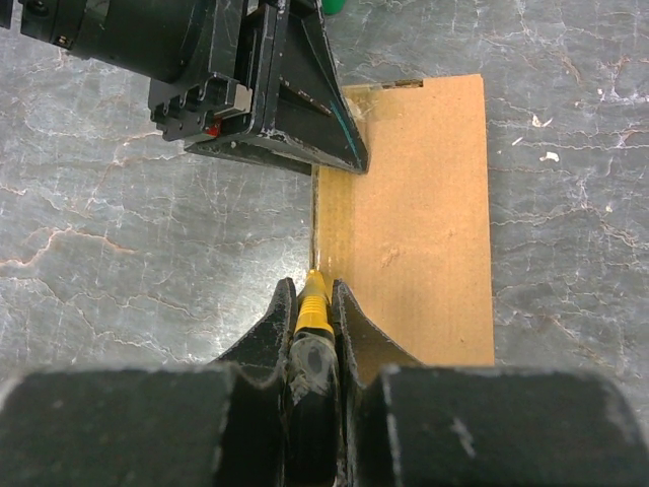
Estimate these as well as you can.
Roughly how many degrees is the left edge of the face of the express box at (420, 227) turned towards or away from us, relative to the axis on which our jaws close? 10° away
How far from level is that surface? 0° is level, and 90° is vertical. 3°
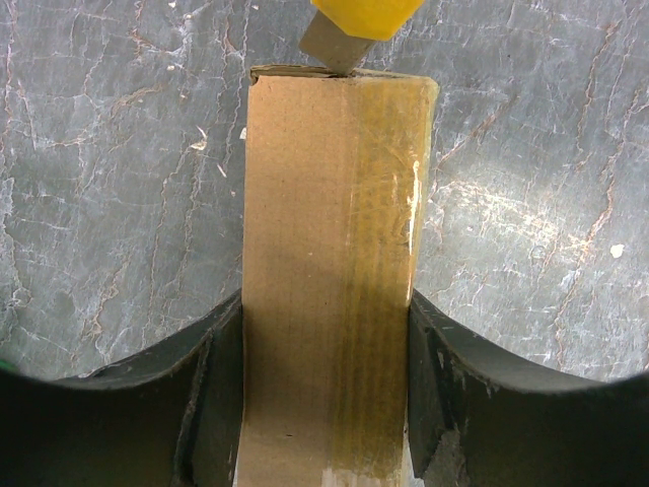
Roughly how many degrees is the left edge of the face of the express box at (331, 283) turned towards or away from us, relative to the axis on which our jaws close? 5° away
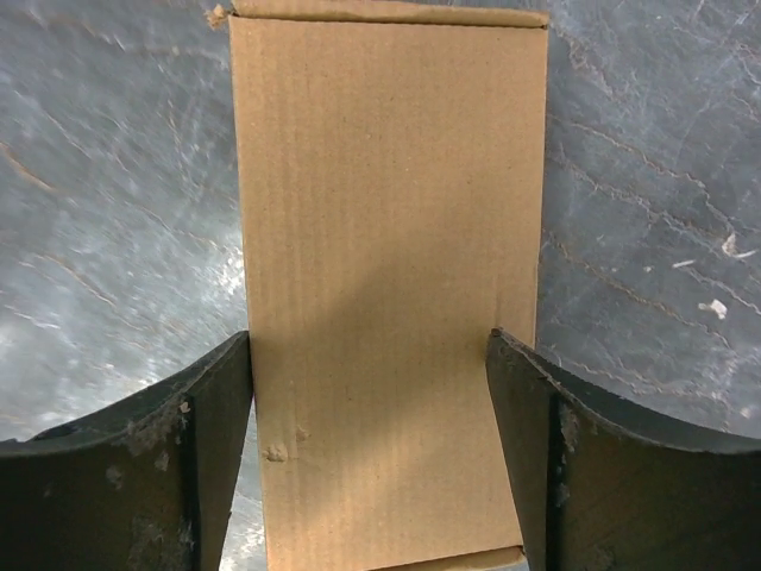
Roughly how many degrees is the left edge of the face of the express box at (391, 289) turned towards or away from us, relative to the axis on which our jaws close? 9° towards
